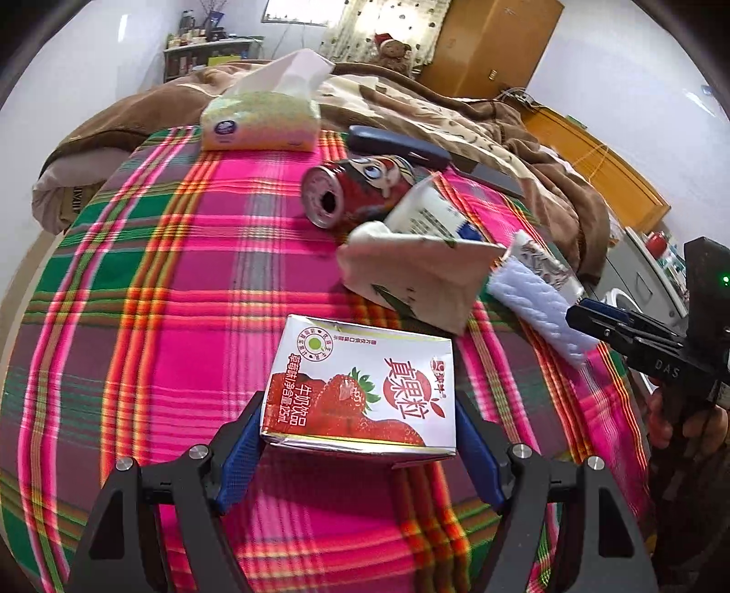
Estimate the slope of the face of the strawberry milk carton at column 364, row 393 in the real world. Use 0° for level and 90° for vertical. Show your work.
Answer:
Normal (right, down, forward): x=0.12, y=-0.62, z=-0.78
Up: x=0.27, y=-0.62, z=-0.74
Result: 9 degrees
